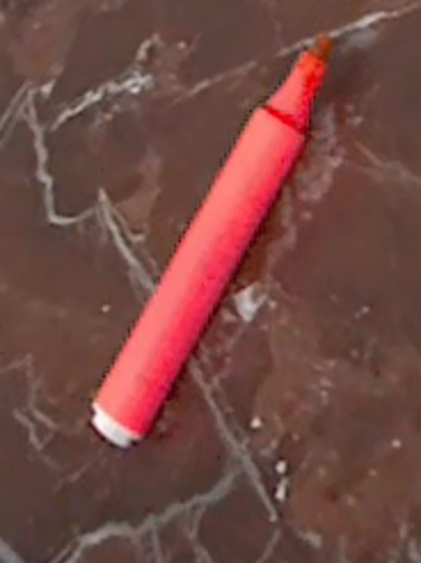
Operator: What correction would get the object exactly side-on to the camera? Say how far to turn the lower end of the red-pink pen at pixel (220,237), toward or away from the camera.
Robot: Turn it toward the camera by 6°.
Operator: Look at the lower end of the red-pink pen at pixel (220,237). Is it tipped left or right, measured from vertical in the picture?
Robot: Left.
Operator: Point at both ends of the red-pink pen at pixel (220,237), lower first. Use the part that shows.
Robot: (108,442) and (328,39)
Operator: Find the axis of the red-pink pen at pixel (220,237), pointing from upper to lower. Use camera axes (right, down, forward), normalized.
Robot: x=-0.52, y=0.84, z=0.13
